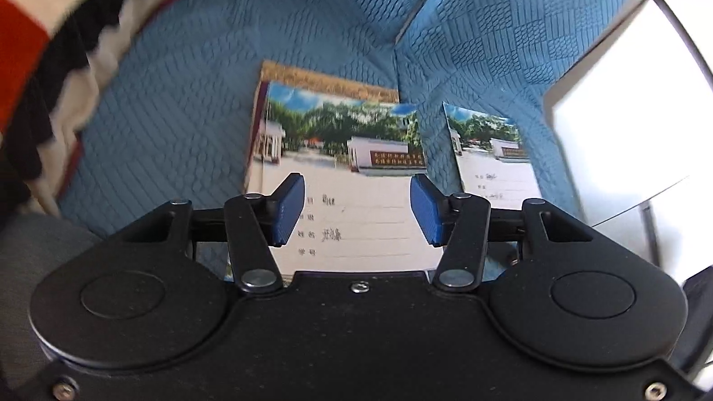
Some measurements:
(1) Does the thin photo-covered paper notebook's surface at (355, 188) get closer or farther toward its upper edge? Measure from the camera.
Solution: farther
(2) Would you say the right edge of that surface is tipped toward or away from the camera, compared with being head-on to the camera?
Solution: away
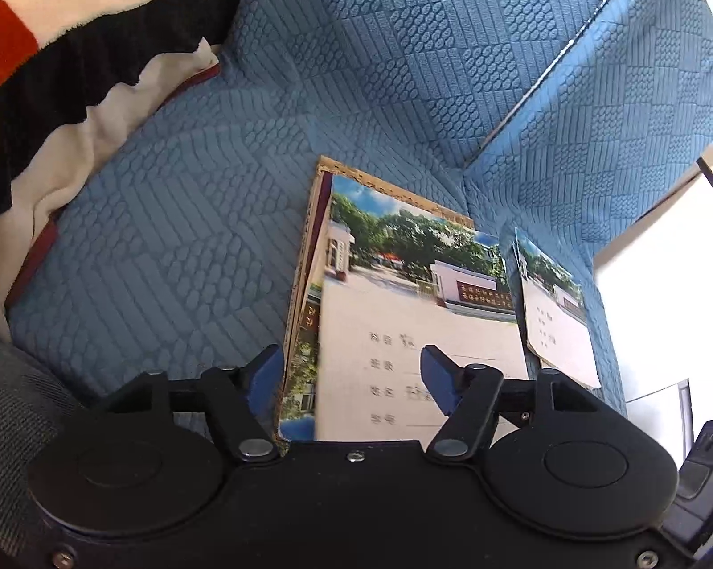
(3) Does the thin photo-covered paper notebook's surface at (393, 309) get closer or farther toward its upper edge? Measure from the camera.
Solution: farther
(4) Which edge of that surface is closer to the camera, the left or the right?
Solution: the left edge
